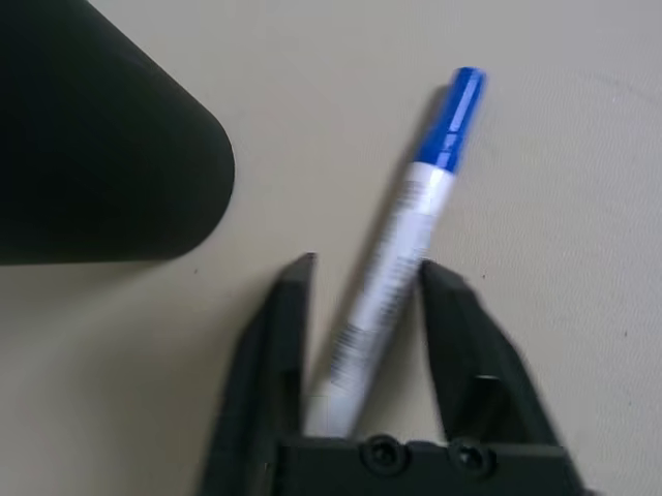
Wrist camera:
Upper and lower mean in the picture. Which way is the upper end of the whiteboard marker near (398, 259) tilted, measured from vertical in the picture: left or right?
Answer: right
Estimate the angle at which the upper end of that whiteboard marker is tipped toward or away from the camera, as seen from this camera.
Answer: 3° toward the camera
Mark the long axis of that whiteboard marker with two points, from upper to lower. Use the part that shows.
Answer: (477, 69) and (321, 441)
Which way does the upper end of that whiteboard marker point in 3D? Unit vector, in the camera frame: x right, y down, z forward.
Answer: (0.37, -0.92, -0.08)
